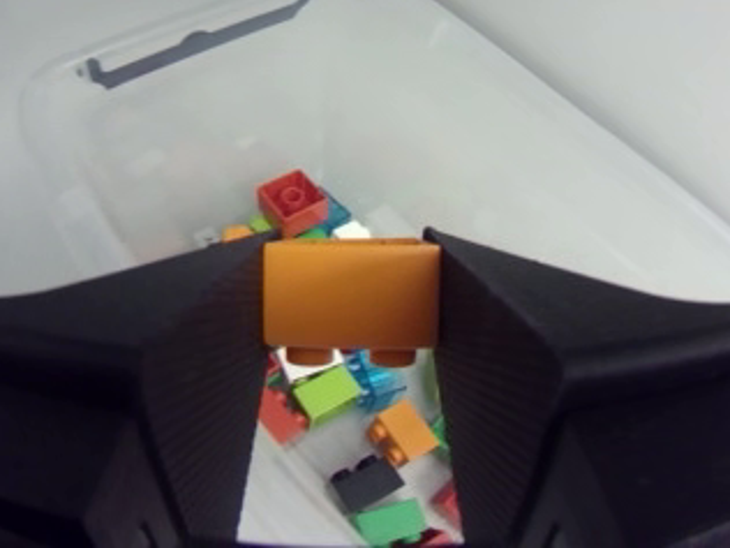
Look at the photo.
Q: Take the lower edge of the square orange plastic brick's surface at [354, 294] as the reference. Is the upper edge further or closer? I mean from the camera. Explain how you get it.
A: Normal (right, down, forward): (-0.02, 0.20, -0.98)
Result: closer
